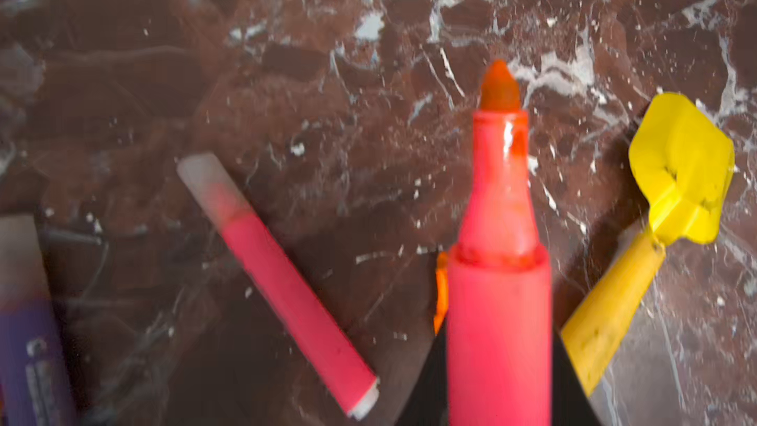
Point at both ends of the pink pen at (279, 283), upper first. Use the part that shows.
(187, 156) and (370, 409)
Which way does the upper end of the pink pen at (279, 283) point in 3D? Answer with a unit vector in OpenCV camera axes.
(-0.63, -0.77, 0.12)
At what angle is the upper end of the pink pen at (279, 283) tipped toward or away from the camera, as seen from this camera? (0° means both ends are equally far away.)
away by 9 deg
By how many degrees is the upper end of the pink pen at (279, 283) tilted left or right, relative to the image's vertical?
left by 36 deg
